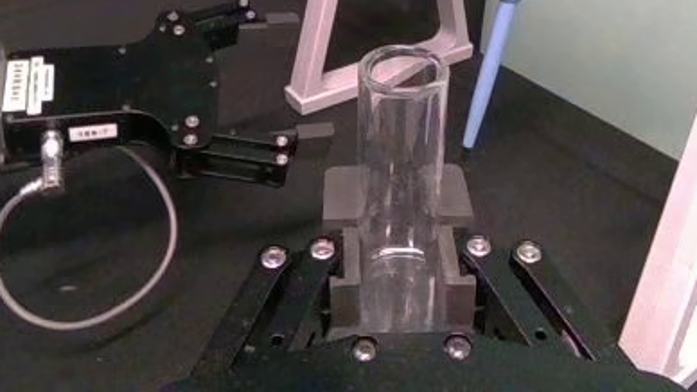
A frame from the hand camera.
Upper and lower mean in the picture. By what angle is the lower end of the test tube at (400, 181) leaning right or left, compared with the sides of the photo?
1 deg left

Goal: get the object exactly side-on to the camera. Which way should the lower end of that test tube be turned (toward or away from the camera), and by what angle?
turn it 33 deg toward the camera

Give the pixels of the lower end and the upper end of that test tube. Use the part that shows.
(398, 332) and (402, 45)

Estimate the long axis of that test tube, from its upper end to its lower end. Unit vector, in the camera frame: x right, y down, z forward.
[0.01, 0.84, 0.54]

